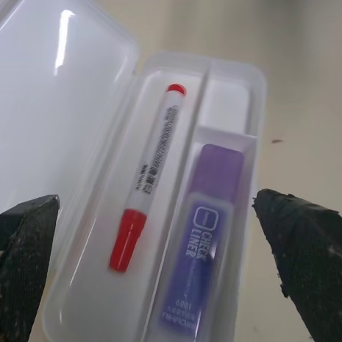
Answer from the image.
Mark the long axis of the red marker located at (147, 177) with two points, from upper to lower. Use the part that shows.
(177, 84) and (116, 270)
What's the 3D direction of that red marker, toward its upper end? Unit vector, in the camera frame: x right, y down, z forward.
[0.23, -0.82, 0.52]
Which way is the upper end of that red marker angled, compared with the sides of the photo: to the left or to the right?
right
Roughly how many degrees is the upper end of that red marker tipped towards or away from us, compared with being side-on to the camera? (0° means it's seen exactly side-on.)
32° away
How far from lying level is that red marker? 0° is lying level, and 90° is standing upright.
4°
